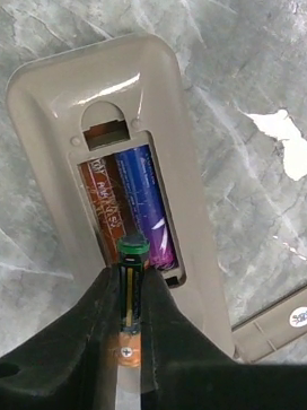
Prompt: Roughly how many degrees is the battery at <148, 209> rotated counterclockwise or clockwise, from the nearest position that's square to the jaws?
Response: 16° counterclockwise

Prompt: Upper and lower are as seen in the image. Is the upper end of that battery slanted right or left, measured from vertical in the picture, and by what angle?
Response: 18° left

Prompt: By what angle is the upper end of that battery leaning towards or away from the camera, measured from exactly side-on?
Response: 30° towards

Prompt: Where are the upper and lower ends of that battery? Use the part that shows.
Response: <129, 149> and <167, 269>

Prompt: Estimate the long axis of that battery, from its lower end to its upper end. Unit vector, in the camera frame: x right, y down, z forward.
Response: (-0.26, -0.83, -0.49)

